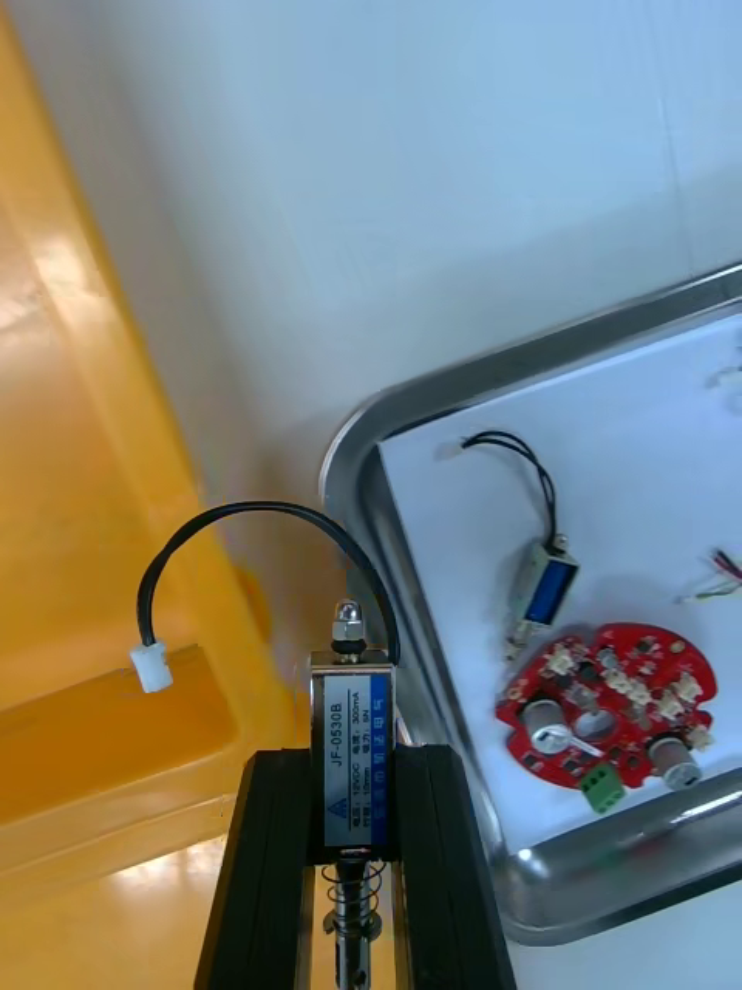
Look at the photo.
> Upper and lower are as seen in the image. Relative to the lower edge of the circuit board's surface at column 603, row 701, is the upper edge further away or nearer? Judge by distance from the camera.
Nearer
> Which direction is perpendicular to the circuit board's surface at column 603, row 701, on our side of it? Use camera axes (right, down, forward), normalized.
x=0.03, y=0.40, z=-0.92
